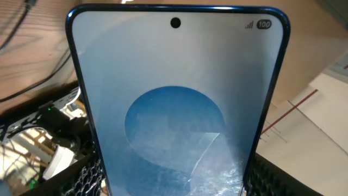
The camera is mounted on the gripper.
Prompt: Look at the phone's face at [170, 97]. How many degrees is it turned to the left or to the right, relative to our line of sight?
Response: to the left by 5 deg

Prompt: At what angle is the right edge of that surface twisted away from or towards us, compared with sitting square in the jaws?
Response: towards us by 3 deg

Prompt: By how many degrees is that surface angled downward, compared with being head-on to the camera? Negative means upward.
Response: 24

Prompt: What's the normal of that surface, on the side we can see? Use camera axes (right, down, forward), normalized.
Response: x=-0.06, y=0.41, z=-0.91

